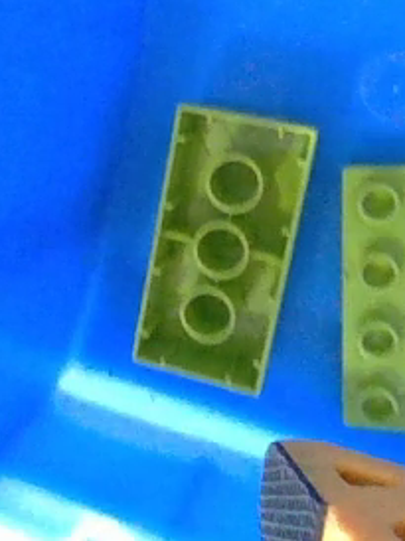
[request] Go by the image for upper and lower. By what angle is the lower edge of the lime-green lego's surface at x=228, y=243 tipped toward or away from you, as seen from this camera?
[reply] 12 degrees away.
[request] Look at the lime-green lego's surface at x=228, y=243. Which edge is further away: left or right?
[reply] Left.
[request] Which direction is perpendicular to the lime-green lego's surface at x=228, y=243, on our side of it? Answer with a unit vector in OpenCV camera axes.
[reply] (-0.17, 0.24, -0.95)
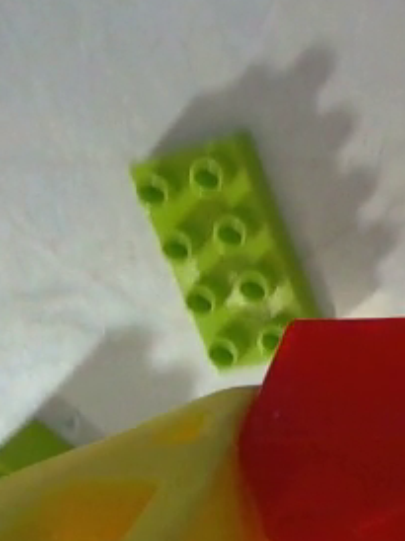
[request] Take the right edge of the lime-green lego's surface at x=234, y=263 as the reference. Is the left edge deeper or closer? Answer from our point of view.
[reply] Deeper.
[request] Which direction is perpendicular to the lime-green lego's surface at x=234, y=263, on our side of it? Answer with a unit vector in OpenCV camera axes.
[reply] (-0.37, 0.37, -0.85)
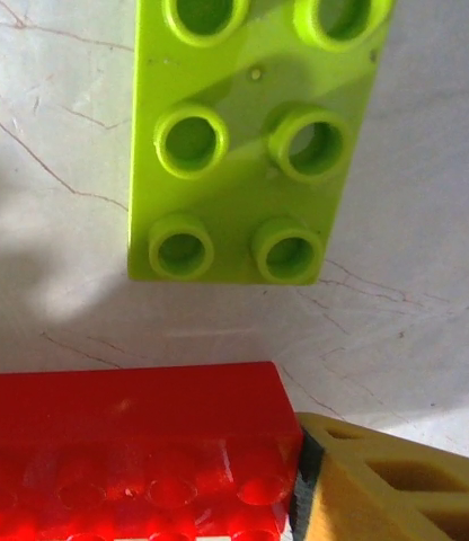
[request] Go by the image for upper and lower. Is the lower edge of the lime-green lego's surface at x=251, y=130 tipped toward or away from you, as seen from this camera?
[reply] Away.
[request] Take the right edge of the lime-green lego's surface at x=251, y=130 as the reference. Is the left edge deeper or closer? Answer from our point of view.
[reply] Closer.
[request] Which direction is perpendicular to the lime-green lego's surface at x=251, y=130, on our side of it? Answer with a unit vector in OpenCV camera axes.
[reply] (0.17, 0.49, -0.85)
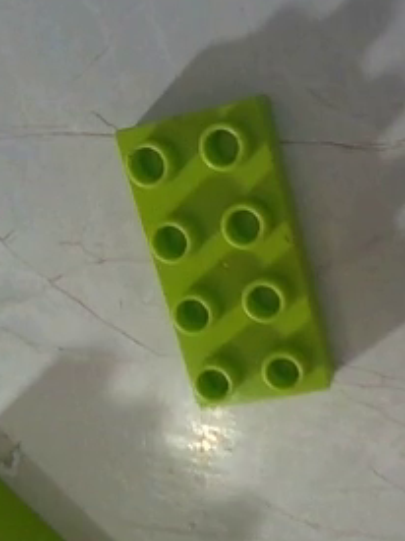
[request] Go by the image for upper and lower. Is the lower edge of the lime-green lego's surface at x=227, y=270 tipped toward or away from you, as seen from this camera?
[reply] Away.
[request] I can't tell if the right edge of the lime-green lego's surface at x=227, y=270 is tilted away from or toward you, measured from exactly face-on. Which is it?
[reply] Toward.
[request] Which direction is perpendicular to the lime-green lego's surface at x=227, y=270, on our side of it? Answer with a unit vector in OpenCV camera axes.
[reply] (-0.30, 0.26, -0.92)
